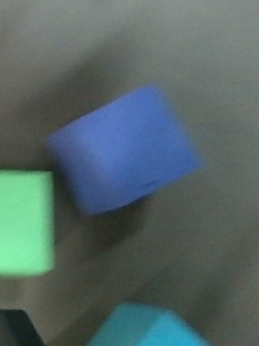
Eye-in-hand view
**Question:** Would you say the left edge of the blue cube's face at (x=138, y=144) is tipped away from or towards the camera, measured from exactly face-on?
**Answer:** Towards.

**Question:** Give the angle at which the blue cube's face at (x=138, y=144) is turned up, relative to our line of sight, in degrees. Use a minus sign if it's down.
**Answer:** 10

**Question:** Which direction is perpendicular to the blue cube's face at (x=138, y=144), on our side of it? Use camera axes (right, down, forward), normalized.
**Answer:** (0.41, -0.12, -0.90)

